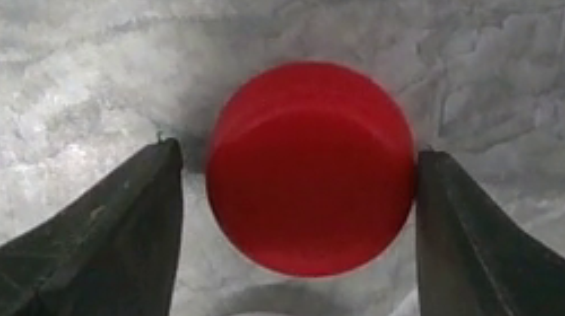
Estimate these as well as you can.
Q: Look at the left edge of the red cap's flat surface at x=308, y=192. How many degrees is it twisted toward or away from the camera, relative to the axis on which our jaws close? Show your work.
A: Normal (right, down, forward): x=-0.07, y=0.41, z=-0.91
Line between the fingertips: x=1.00, y=0.00, z=-0.06
Result: 1° away from the camera
